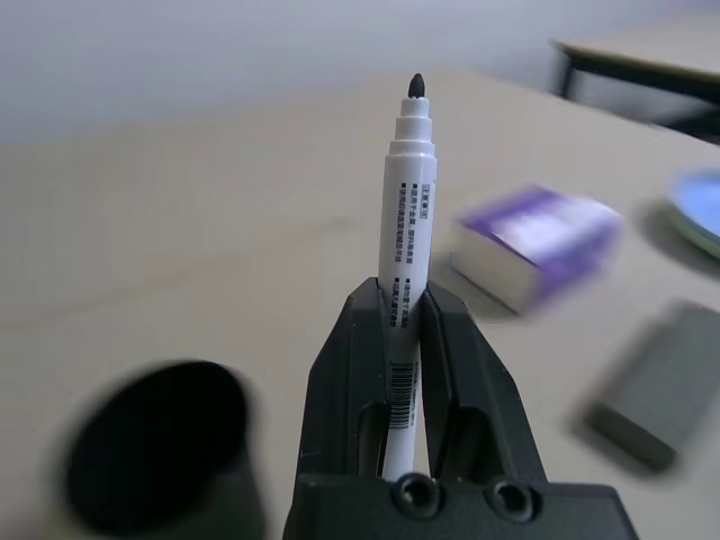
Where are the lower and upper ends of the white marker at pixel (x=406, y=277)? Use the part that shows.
(x=401, y=480) and (x=410, y=74)
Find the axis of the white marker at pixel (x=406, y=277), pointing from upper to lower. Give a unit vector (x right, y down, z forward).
[0.00, 0.99, 0.16]
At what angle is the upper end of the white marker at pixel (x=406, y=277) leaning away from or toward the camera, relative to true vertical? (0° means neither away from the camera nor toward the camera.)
31 degrees away.
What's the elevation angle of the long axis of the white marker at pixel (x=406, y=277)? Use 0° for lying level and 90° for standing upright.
59 degrees.
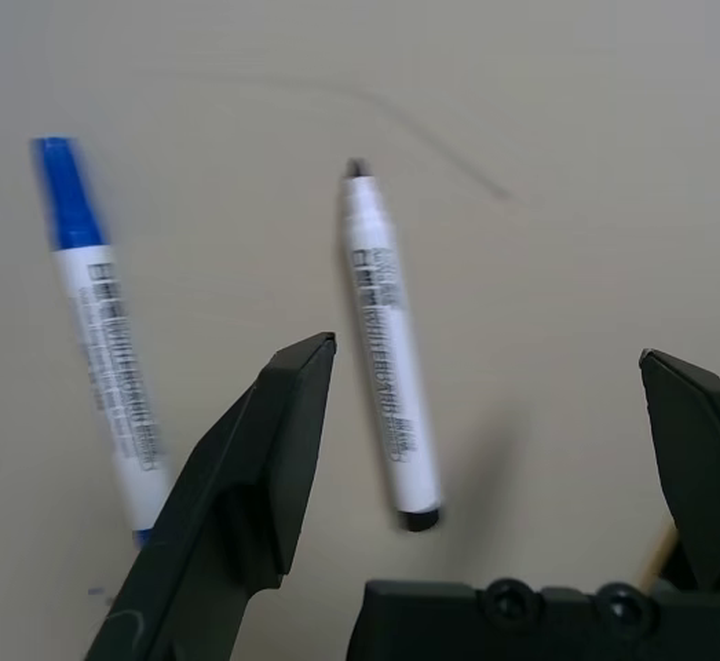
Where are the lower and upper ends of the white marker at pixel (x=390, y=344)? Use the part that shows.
(x=425, y=529) and (x=356, y=159)
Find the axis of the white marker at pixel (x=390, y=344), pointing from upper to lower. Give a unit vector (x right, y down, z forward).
[0.19, 0.97, 0.15]
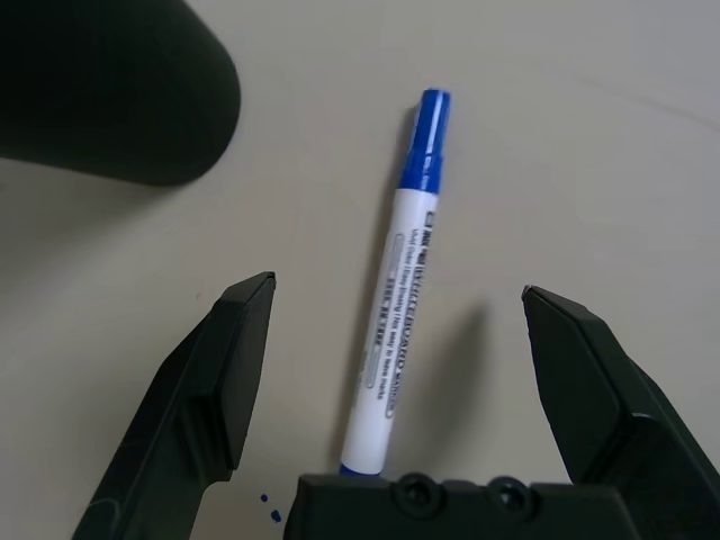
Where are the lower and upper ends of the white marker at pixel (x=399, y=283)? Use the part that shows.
(x=360, y=477) and (x=437, y=89)
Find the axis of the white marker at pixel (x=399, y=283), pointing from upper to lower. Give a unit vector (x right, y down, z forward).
[-0.18, 0.98, 0.08]
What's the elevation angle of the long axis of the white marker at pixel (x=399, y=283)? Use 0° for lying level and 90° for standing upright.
0 degrees.
